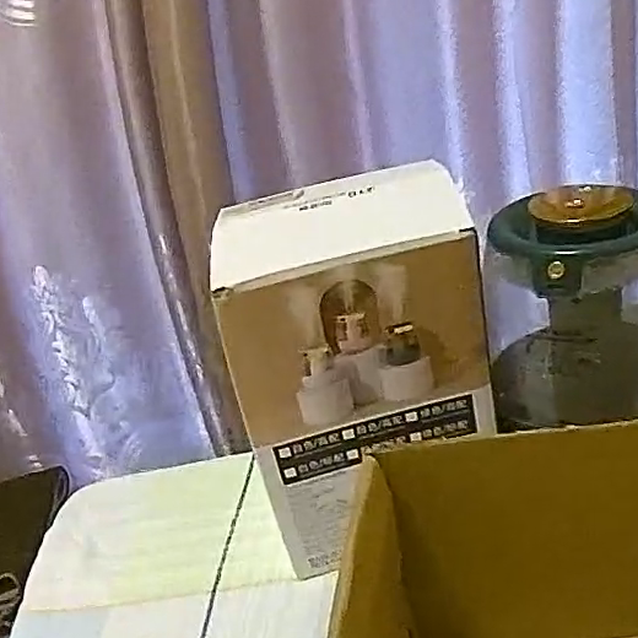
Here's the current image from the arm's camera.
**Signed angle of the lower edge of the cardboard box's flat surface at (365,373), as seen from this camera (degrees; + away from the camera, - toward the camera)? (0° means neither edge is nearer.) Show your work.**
Normal (right, down, forward): (0.06, 0.41, -0.91)
Result: 27

